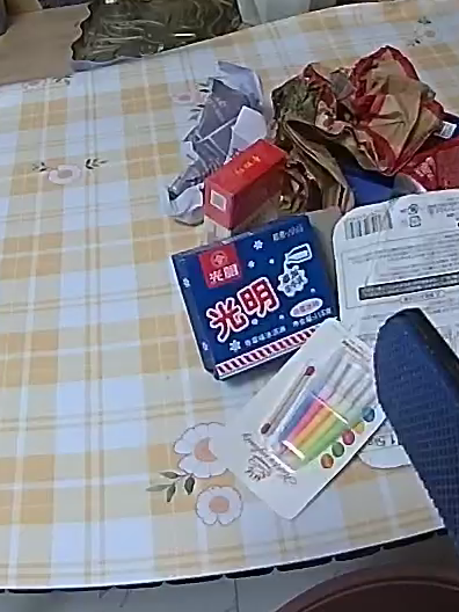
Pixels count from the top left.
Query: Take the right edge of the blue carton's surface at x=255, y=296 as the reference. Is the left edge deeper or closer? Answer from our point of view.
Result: closer
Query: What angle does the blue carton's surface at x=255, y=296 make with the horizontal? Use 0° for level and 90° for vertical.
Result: 51°
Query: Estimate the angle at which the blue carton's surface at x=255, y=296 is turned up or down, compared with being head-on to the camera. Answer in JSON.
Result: {"direction": "down", "degrees": 7}
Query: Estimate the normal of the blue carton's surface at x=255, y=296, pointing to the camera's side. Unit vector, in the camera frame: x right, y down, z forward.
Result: (0.25, 0.13, -0.96)
